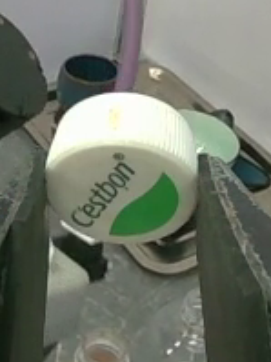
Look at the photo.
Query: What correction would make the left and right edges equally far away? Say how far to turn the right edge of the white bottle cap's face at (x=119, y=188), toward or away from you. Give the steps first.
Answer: Normal (right, down, forward): (-0.01, 0.71, -0.70)
Result: turn it away from me by 2°
